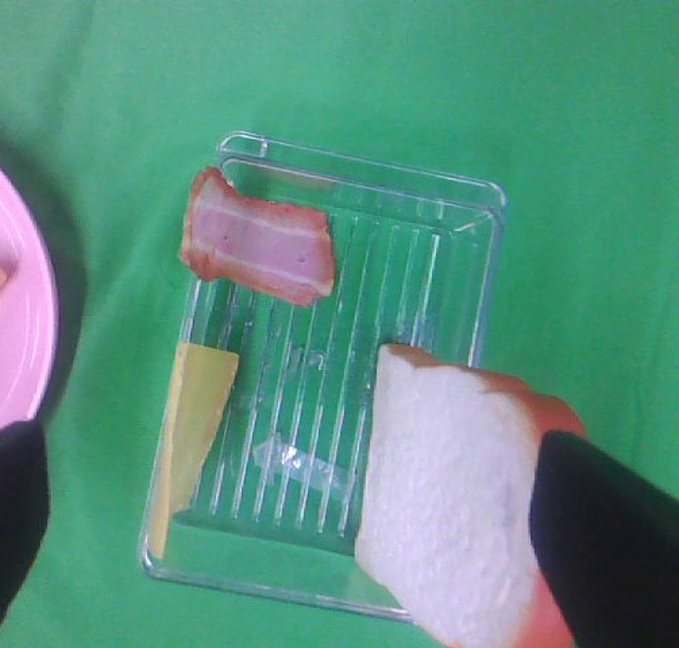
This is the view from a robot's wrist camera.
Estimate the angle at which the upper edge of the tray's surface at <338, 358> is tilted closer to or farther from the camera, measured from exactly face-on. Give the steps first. Normal (right, down, forward): [0.11, 0.00, -0.99]
Result: closer to the camera by 3°
